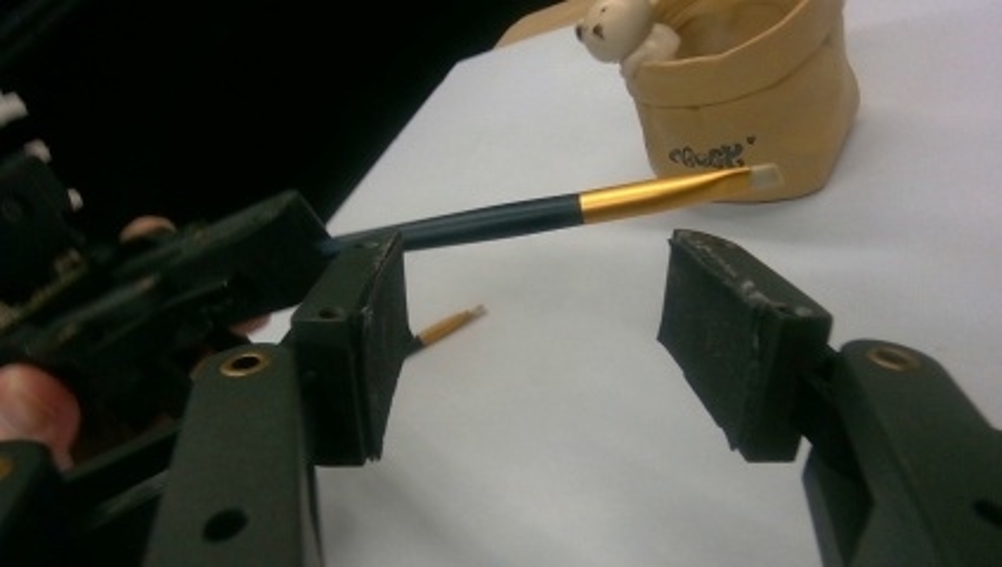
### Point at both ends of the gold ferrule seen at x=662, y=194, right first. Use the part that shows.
x=751, y=177 and x=582, y=209

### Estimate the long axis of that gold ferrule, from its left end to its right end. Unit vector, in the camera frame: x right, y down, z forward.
(0.98, -0.19, 0.02)

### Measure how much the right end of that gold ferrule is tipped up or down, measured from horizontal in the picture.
11 degrees up

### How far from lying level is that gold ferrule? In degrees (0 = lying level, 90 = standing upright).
26 degrees

